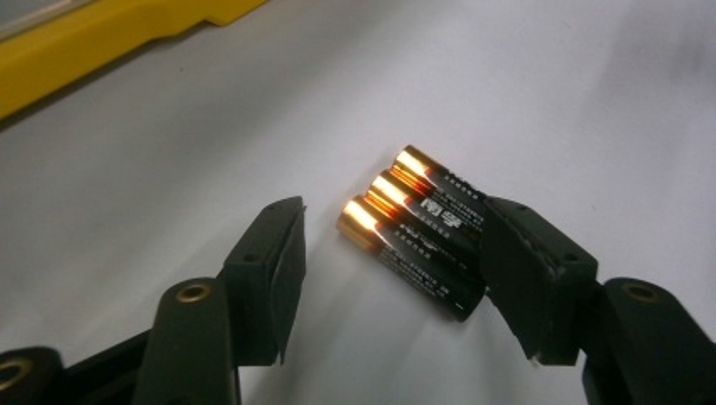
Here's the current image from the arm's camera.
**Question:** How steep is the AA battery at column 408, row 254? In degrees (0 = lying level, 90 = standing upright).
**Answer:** 0 degrees

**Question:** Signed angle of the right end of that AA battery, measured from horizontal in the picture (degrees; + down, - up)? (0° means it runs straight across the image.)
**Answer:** 37

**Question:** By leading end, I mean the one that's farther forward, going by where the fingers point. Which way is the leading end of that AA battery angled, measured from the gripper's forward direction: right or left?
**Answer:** left

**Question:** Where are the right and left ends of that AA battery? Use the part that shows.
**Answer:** column 476, row 305 and column 345, row 206

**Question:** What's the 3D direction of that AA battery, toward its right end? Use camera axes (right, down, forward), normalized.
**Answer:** [0.78, 0.58, -0.21]

